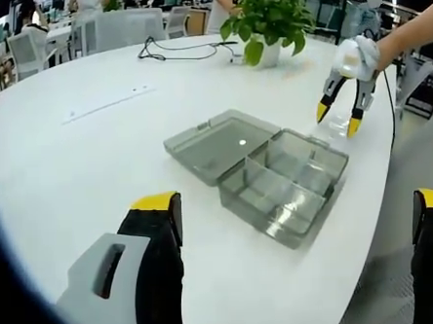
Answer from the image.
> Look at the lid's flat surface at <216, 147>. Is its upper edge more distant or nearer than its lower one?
More distant.
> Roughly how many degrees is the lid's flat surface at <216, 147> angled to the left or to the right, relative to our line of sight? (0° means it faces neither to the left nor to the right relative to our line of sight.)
0°.
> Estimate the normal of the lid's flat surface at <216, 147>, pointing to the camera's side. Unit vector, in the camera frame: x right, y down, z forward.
x=-0.01, y=-0.76, z=-0.65
